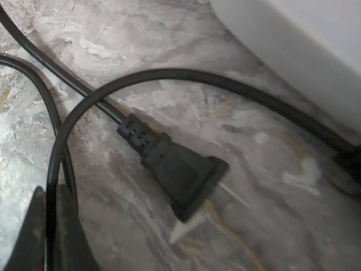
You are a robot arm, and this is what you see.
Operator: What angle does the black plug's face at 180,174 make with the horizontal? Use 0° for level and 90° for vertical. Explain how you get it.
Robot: Normal (right, down, forward): [0.14, 0.05, -0.99]
Up: [0.27, 0.06, -0.96]
Result: 8 degrees
